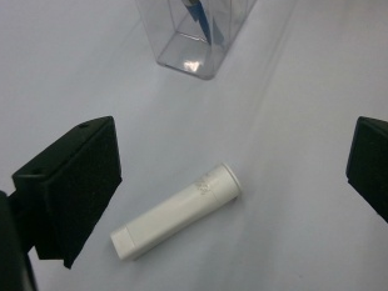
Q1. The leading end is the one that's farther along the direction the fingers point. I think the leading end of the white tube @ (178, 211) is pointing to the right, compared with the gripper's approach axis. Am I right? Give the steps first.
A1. Ends: right (234, 176); left (116, 251)
Axis, left to right (right, down, forward): [0.86, -0.51, 0.07]
Fingers: [0.07, -0.32, 0.95]
Result: Yep

